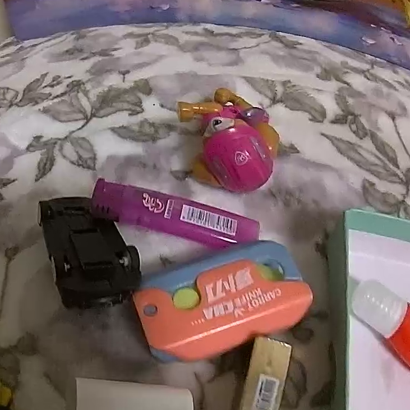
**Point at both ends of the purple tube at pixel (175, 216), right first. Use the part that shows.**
(257, 240) and (92, 196)

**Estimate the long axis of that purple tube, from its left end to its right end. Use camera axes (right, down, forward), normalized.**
x=0.96, y=0.27, z=0.10

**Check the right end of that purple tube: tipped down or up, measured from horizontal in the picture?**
Down.

